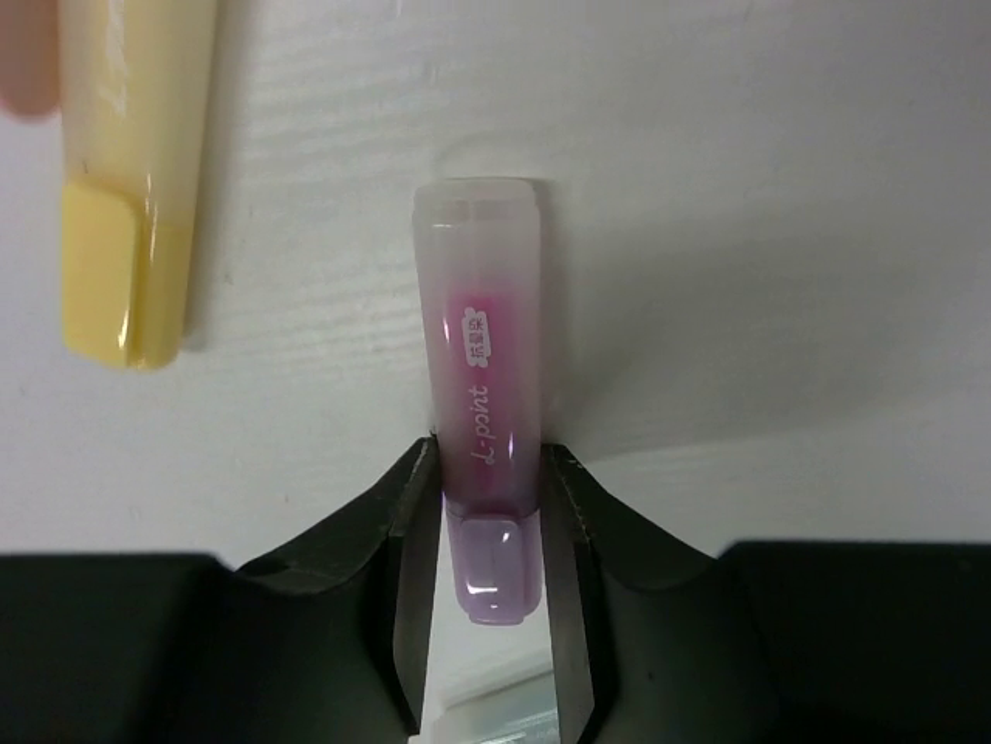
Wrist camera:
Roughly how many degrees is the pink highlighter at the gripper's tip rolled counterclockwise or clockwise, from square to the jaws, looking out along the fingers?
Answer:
2° counterclockwise
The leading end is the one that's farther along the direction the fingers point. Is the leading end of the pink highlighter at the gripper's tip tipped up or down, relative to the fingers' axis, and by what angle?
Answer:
69° up
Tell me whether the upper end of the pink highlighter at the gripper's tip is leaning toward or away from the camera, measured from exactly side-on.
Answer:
toward
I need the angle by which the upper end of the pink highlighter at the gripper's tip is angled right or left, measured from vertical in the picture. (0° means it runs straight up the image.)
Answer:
4° left
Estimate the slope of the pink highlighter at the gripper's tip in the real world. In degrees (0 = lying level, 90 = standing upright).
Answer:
6°
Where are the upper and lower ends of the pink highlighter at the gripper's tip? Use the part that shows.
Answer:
(470,179) and (500,624)
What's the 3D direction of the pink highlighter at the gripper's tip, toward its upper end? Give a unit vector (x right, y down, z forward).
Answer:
x=-0.05, y=-0.88, z=-0.47
